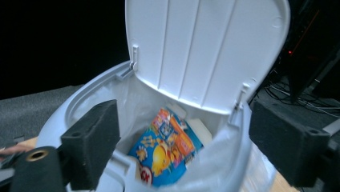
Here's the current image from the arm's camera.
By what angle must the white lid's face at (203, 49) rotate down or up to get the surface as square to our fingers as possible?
turn it up by 15°

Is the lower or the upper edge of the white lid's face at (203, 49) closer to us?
the upper edge

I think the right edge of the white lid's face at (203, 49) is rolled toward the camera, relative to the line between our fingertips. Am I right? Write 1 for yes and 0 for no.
1

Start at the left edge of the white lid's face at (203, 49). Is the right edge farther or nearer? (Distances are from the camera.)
nearer

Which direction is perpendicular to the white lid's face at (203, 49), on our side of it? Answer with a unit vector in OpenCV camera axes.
(-0.48, 0.47, -0.74)

